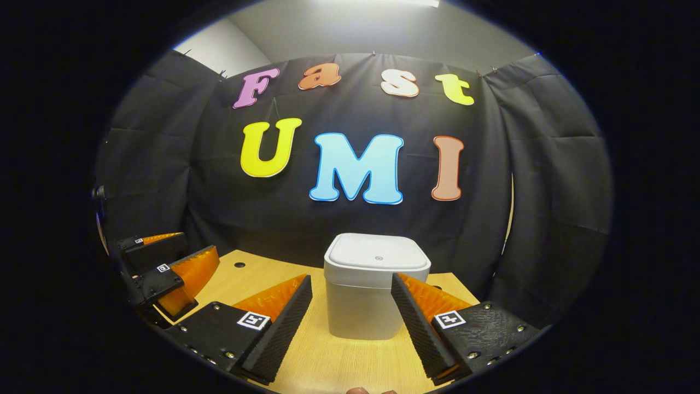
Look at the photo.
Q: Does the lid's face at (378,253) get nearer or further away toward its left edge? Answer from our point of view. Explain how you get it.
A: Normal (right, down, forward): x=0.07, y=-0.99, z=-0.09
Result: nearer
